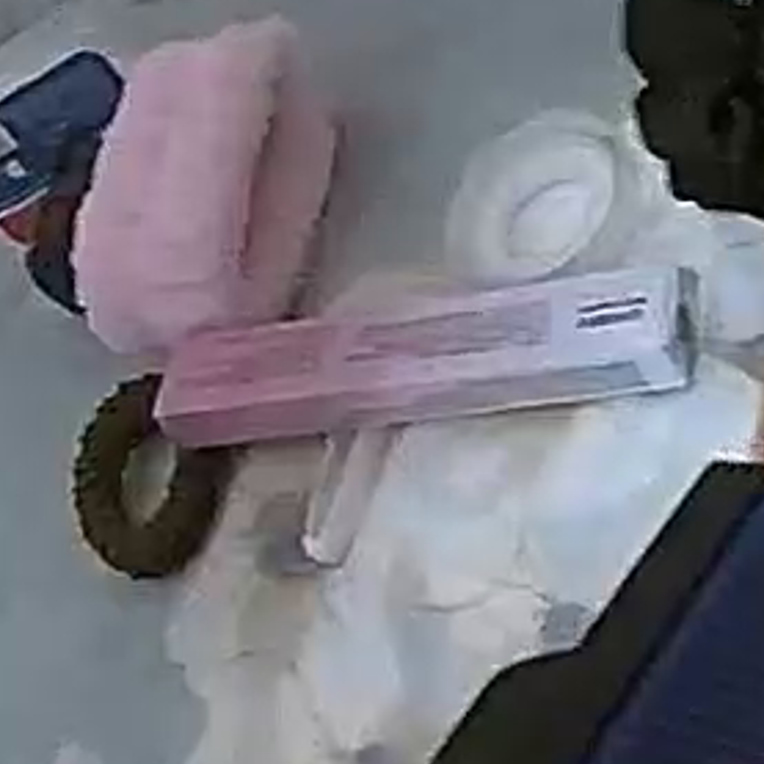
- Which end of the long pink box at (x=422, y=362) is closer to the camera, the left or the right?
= the right end
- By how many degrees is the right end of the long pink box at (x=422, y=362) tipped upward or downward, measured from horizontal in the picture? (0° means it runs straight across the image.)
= upward by 8 degrees
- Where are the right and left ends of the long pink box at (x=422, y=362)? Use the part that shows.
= (x=694, y=321) and (x=153, y=399)
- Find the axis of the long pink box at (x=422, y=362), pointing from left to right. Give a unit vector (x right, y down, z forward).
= (0.86, -0.13, -0.49)
